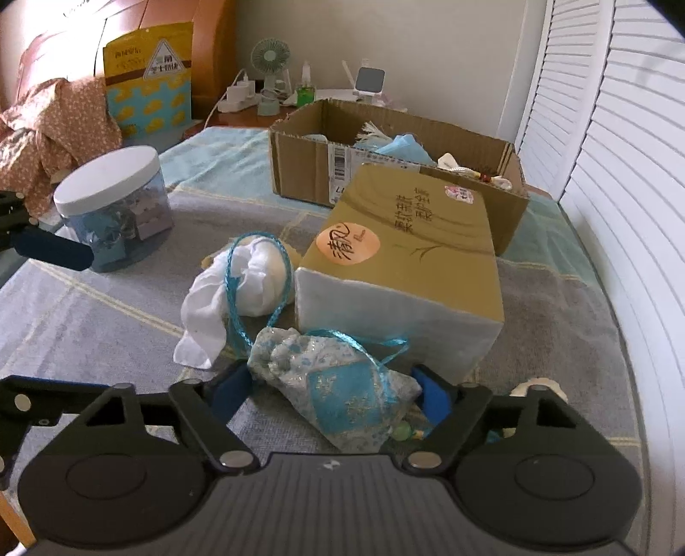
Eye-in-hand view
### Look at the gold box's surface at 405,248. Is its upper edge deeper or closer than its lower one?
deeper

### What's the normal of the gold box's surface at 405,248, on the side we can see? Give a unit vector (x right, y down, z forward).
[0.08, -0.71, -0.70]

